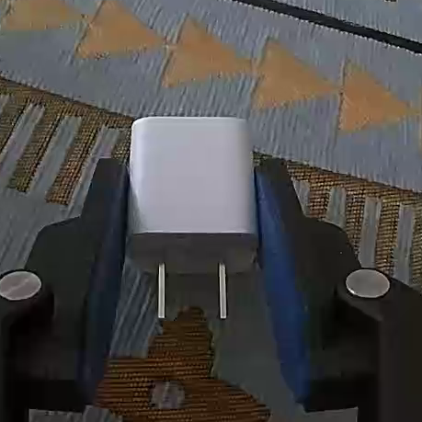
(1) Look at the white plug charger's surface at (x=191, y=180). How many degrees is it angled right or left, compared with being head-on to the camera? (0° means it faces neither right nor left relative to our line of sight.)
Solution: right by 3 degrees
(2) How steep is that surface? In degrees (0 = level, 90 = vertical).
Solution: 6 degrees
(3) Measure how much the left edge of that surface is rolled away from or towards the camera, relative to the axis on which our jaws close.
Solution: towards the camera by 2 degrees
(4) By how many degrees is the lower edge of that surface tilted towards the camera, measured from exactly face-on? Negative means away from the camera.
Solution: 28
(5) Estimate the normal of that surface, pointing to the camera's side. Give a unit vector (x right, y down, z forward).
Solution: x=0.07, y=-0.42, z=-0.90
